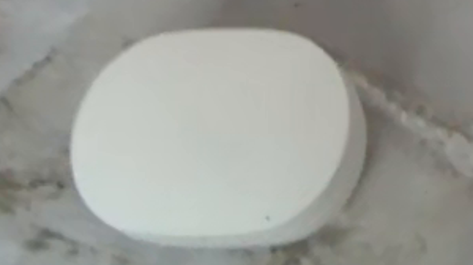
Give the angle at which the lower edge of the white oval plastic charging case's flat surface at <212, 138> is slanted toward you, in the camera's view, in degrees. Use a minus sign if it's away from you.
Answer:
14
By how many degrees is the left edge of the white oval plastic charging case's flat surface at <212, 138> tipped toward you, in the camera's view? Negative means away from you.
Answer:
-21
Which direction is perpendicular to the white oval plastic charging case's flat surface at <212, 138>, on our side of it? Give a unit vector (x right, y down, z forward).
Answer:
[-0.33, -0.22, -0.92]
